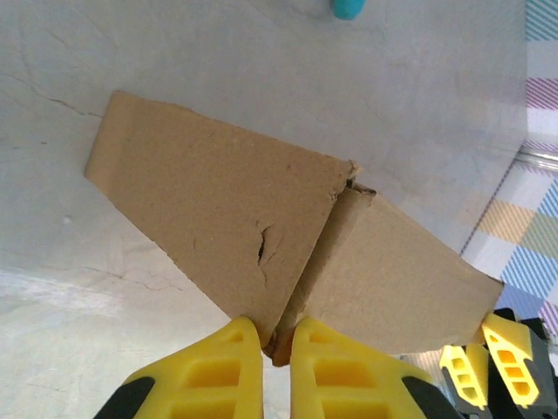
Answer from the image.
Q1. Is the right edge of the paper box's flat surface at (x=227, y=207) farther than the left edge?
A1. no

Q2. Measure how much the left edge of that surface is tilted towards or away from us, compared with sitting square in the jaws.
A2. 41° away from us

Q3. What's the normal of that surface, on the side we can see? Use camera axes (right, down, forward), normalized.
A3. (-0.64, -0.13, -0.76)

